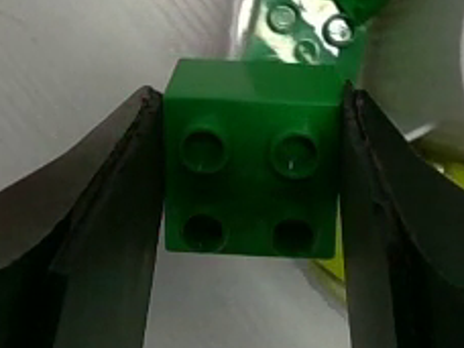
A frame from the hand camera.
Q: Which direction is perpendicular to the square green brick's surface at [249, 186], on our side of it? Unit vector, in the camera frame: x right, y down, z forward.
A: x=-0.12, y=0.46, z=-0.88
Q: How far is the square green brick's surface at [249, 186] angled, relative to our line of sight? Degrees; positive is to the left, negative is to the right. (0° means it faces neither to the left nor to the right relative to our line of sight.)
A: 6
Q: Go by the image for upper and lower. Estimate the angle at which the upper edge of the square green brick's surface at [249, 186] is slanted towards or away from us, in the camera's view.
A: 28° towards
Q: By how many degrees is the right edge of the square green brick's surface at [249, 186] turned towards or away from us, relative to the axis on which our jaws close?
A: 3° towards
